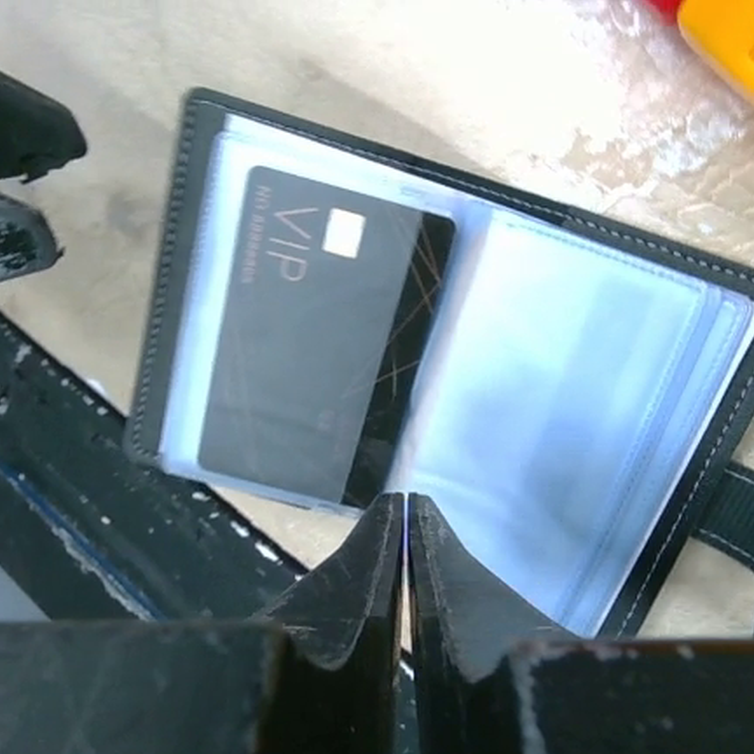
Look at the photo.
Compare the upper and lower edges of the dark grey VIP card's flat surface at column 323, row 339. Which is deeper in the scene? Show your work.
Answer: Normal (right, down, forward): (-0.06, 0.27, -0.96)
Result: lower
